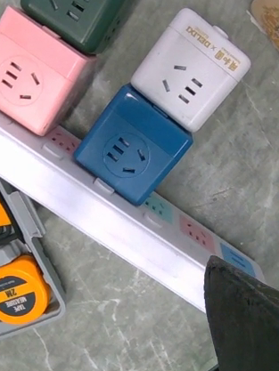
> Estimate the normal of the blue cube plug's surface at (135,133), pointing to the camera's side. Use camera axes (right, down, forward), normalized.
[-0.06, 0.28, -0.96]
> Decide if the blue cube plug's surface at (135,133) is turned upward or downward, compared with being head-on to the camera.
Downward
